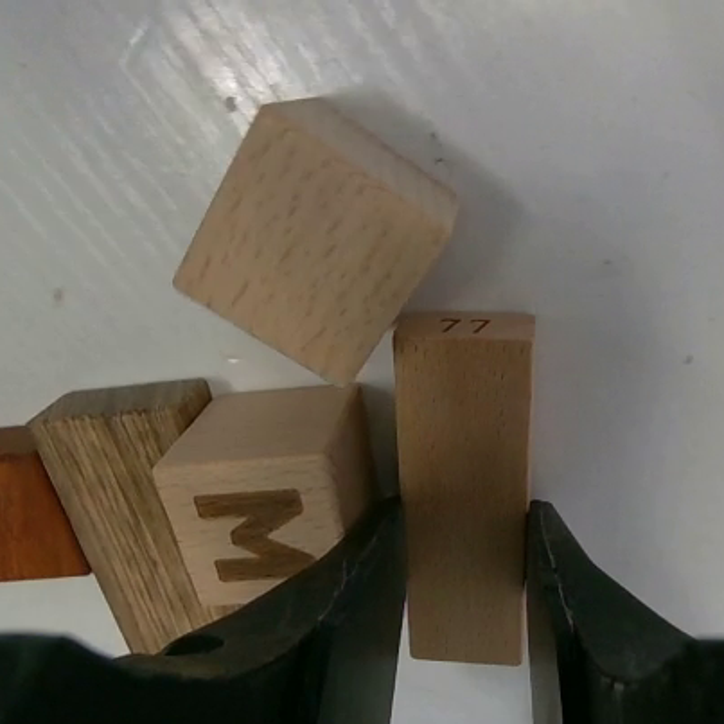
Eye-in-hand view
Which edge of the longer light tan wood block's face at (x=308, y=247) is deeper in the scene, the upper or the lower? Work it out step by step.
Normal (right, down, forward): [-0.14, 0.33, -0.93]
Result: lower
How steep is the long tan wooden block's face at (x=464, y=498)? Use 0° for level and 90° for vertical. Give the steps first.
Normal (right, down, forward): [-0.20, 0.37, -0.91]
Up: [-0.19, 0.37, -0.91]
Result: 0°
